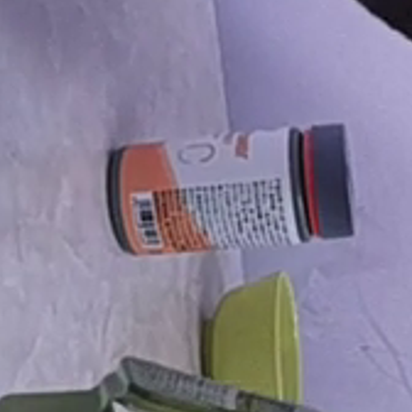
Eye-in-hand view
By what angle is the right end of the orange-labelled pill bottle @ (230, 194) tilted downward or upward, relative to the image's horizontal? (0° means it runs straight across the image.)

6° up

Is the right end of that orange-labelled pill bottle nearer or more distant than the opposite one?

nearer

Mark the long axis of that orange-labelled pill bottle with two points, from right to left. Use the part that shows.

(353, 182) and (107, 207)

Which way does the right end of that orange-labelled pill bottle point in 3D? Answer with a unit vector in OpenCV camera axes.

(0.97, -0.10, -0.21)

